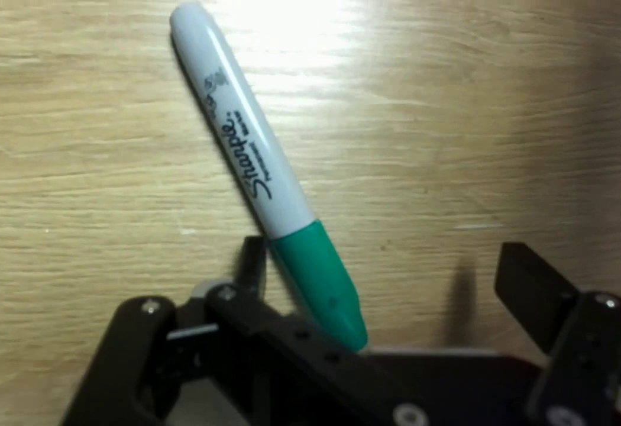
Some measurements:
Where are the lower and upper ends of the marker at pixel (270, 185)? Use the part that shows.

(358, 349) and (175, 7)

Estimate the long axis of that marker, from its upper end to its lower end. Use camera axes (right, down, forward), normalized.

(0.47, 0.88, 0.08)

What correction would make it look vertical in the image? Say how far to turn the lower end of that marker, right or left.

Turn it left by 28°

